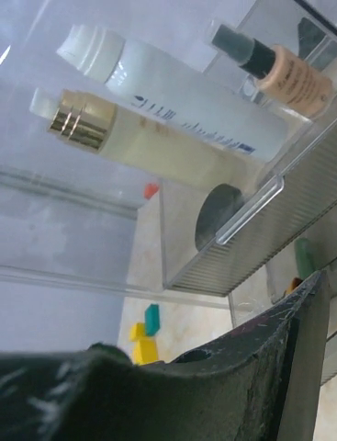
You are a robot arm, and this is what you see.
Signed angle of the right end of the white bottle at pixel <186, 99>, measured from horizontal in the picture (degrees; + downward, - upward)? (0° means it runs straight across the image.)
27

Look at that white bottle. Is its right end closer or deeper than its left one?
deeper

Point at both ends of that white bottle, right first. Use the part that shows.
<281, 147> and <63, 37>

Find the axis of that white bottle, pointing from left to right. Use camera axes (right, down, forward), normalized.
x=0.91, y=0.29, z=0.30

